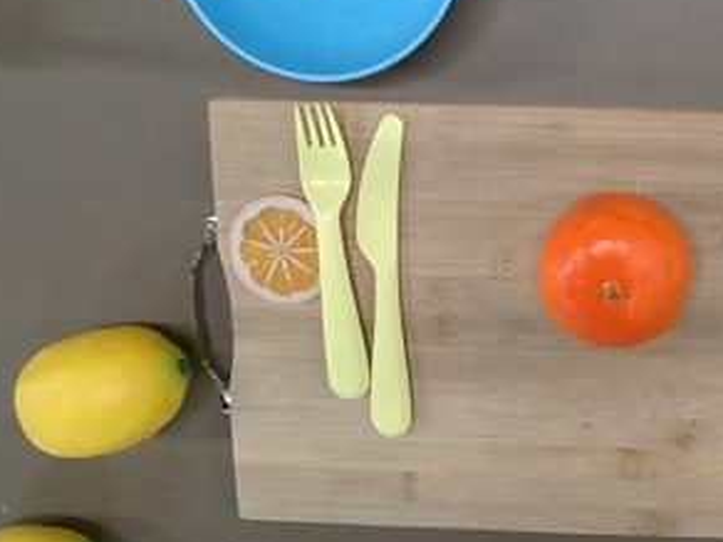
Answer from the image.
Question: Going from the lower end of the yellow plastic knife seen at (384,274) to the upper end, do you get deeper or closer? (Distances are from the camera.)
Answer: Closer.

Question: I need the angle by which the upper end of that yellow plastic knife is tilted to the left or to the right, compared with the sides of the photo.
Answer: Left by 3°.

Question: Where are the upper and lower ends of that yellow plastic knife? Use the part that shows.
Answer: (375,115) and (393,435)

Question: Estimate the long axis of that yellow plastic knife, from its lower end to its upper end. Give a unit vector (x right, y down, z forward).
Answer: (-0.06, -0.96, -0.26)

